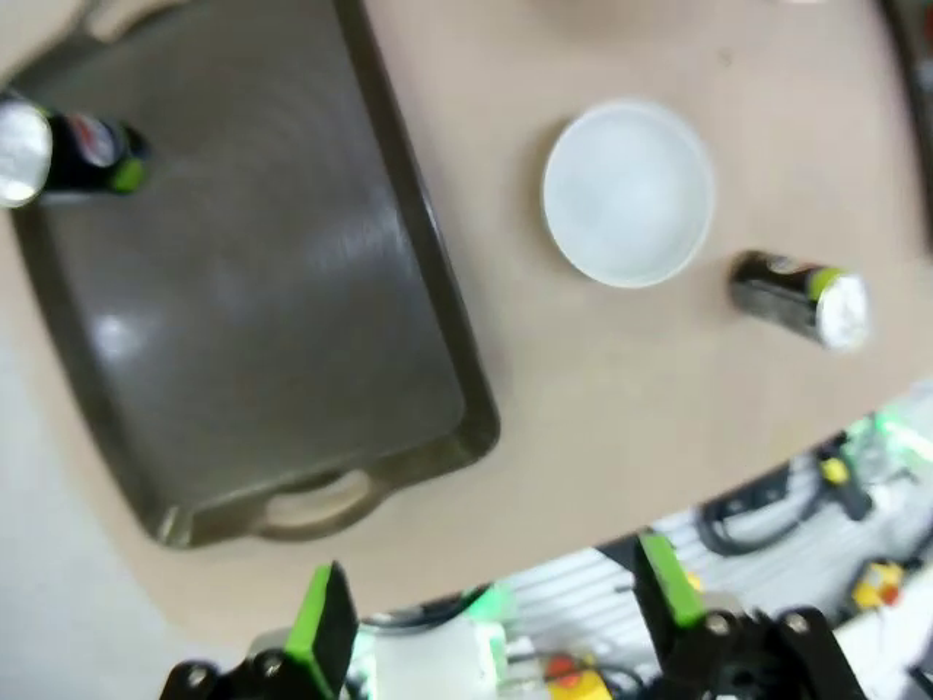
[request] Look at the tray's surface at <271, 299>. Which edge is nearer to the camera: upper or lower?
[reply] The upper edge
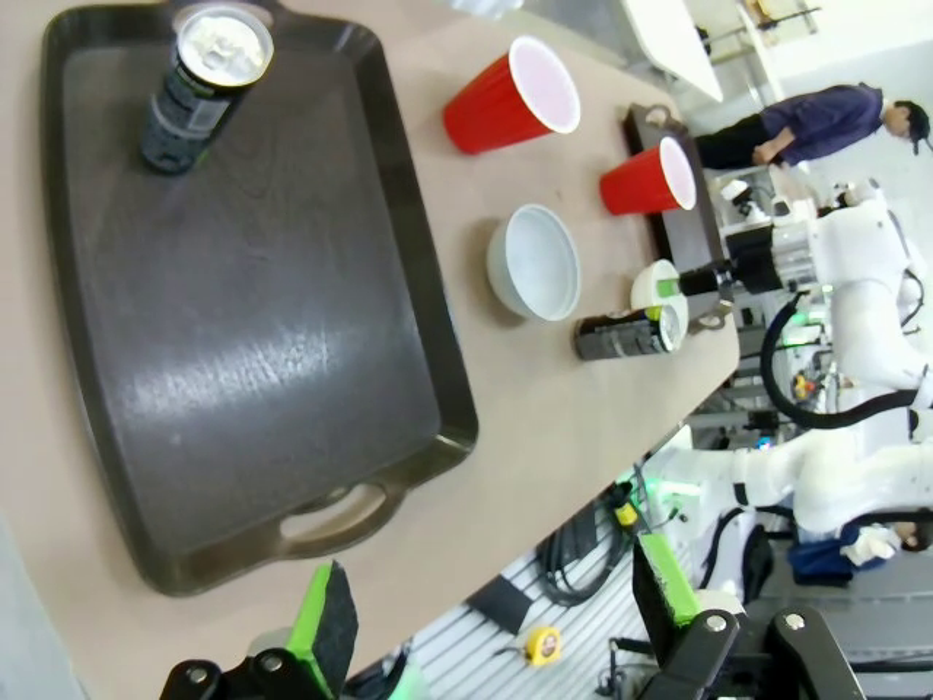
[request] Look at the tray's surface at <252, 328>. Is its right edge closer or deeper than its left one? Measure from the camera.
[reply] Deeper
